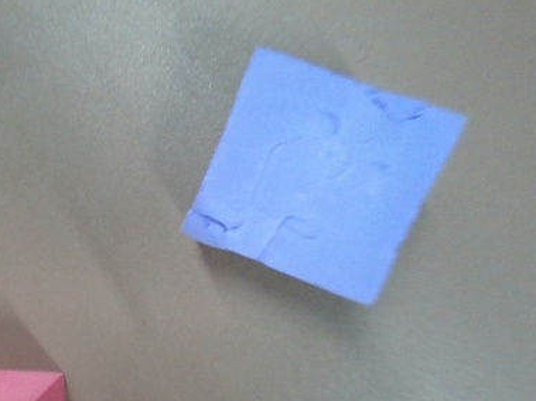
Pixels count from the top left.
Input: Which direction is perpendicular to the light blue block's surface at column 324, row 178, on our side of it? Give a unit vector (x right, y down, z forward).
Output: (0.09, -0.05, -0.99)
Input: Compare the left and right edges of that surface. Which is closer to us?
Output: left
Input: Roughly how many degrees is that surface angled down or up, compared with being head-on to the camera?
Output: up by 5 degrees
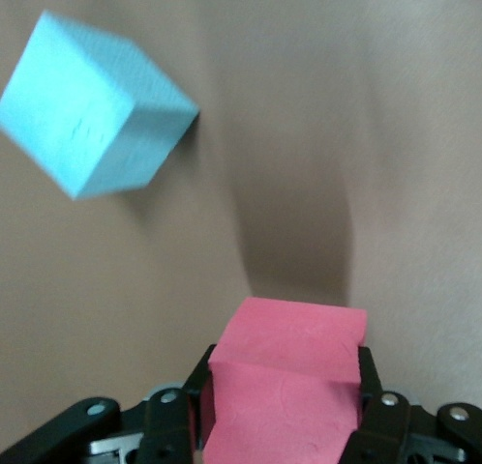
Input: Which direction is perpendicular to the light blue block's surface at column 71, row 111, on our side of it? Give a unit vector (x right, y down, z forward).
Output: (-0.37, 0.25, -0.90)
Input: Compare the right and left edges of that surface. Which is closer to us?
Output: right
